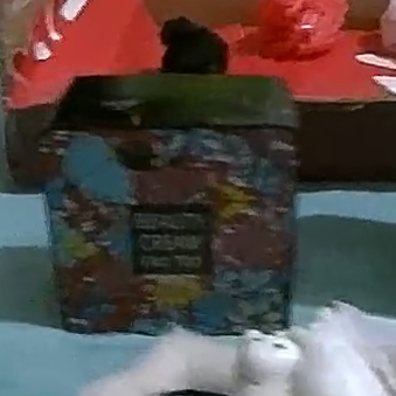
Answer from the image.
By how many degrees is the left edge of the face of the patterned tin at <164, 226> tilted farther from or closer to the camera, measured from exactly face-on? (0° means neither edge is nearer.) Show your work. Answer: Normal (right, down, forward): x=-0.02, y=0.47, z=-0.88
Result: farther by 4°
